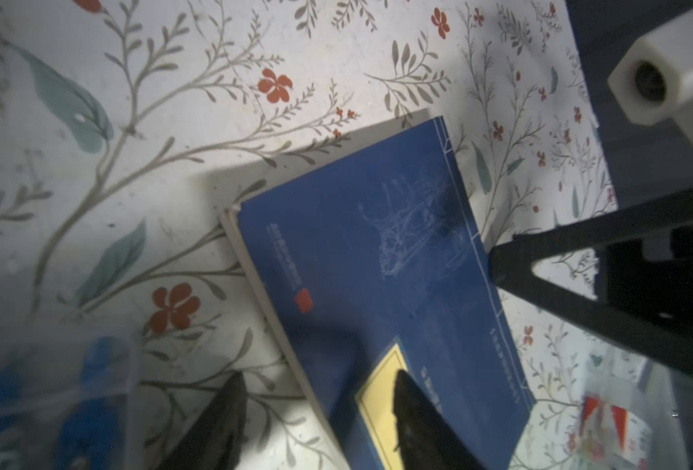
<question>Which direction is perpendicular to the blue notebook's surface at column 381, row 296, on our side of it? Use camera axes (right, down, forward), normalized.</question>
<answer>x=0.61, y=-0.09, z=-0.79</answer>
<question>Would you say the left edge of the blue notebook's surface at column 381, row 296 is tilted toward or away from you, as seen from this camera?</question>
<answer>Toward.</answer>
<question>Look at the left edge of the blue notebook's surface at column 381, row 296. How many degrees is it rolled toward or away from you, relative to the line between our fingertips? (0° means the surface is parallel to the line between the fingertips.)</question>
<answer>Toward by 30 deg.</answer>
